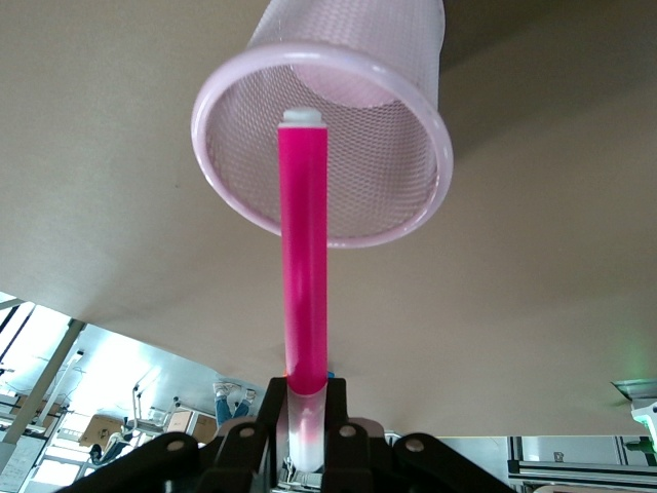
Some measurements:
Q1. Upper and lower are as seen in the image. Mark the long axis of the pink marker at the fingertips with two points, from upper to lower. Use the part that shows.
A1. (304, 108) and (307, 471)

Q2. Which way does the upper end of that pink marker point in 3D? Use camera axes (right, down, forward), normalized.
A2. (0.02, -0.93, -0.37)

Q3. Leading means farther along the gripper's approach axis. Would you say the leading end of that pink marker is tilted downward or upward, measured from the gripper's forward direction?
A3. Down.

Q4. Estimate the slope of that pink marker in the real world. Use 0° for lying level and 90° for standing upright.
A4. 33 deg.

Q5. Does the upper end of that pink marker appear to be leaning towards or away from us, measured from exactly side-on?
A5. Towards.

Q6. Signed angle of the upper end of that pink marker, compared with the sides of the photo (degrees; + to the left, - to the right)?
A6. 0

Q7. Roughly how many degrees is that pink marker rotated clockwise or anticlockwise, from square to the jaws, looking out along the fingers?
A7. 2 deg clockwise.

